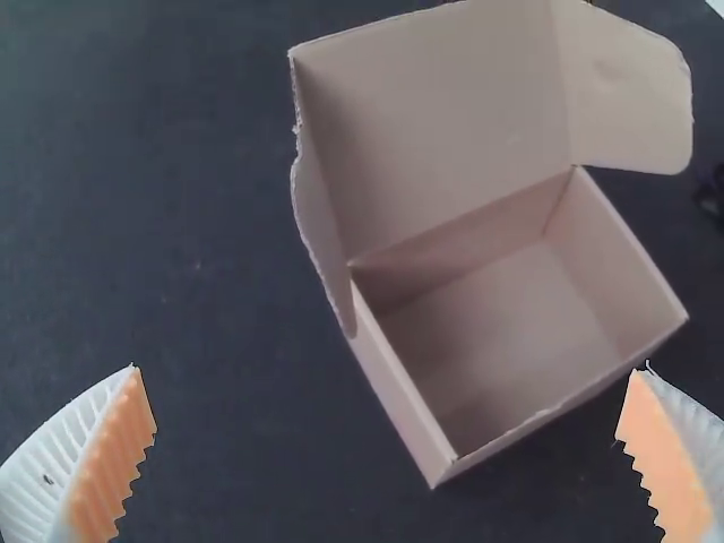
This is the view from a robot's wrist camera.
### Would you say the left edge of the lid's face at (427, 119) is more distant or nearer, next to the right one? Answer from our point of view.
Nearer.

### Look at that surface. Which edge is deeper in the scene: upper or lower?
Lower.

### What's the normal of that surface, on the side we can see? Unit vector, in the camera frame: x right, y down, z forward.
[0.40, 0.47, -0.79]

